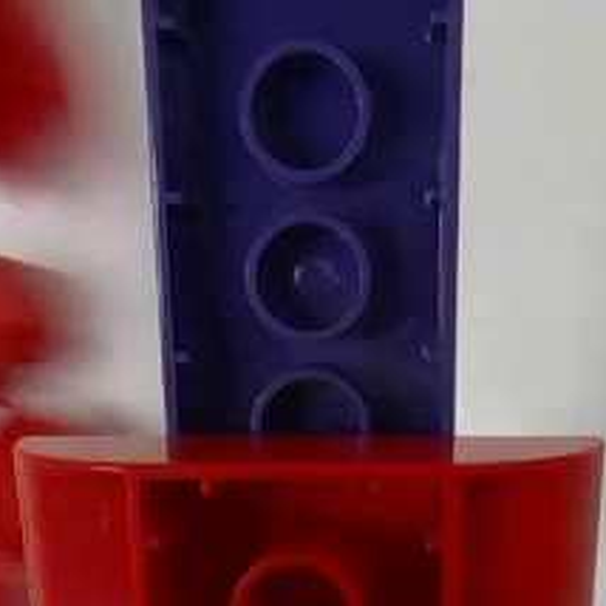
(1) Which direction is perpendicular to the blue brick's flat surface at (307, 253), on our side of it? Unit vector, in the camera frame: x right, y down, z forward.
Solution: [-0.18, 0.06, -0.98]
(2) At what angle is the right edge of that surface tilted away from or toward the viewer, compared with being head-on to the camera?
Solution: 10° toward the viewer
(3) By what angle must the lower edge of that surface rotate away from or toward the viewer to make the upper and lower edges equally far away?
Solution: Turn it 1° toward the viewer
